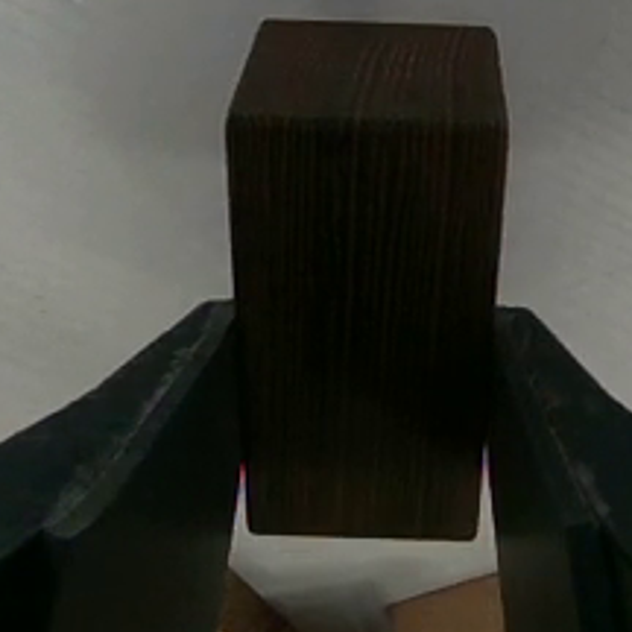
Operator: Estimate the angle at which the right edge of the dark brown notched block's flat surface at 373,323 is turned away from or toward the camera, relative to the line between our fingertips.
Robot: 0 degrees.
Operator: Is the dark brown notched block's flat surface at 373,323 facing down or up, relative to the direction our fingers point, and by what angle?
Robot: Up by 20 degrees.
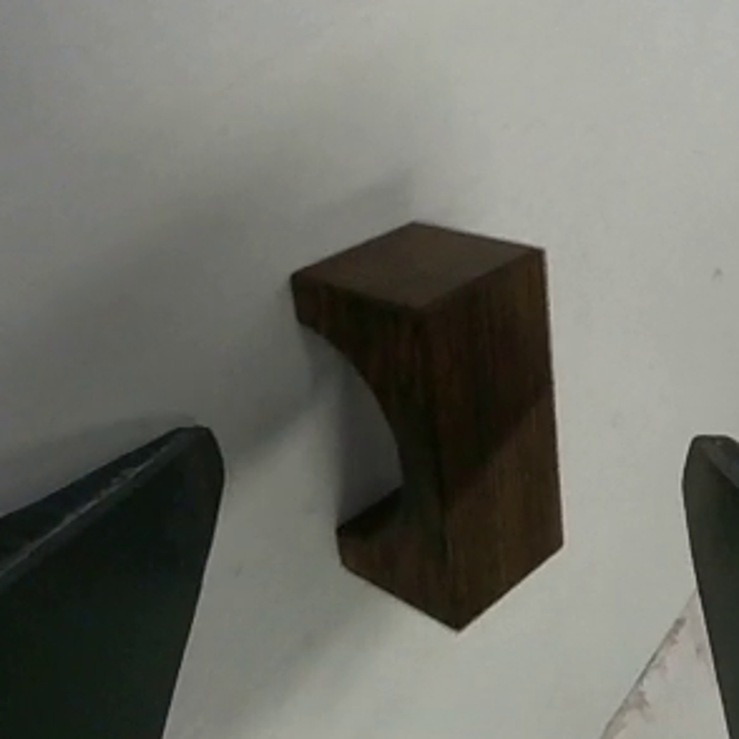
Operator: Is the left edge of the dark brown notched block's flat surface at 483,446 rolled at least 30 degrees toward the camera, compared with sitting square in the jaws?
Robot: Yes.
